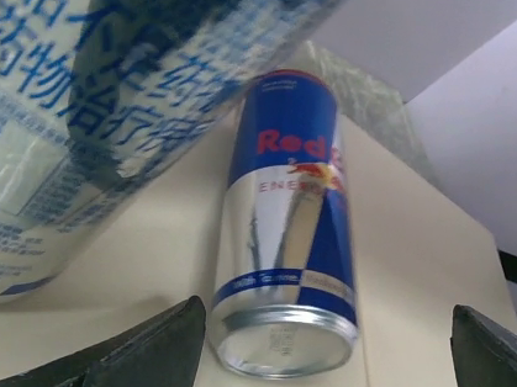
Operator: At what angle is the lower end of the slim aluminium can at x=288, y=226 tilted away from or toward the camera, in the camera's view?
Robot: 41 deg toward the camera
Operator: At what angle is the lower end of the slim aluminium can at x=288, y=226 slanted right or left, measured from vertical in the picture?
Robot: 1 deg left
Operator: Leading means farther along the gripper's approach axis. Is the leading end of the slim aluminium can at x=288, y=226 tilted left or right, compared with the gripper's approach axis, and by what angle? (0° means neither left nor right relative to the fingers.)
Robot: 4 deg left
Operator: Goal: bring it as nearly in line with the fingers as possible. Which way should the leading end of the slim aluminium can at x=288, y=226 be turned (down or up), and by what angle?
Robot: Turn it 6 deg down
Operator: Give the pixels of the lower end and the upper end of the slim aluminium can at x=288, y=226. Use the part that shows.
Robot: x=286, y=377 and x=291, y=70
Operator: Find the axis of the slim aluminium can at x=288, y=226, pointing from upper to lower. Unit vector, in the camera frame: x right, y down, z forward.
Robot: x=-0.05, y=0.76, z=-0.65
